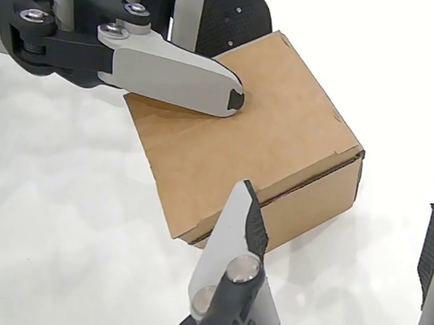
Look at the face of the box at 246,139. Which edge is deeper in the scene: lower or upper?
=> upper
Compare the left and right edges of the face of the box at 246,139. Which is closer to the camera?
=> right
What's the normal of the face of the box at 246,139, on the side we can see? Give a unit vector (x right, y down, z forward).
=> [-0.32, -0.42, -0.85]
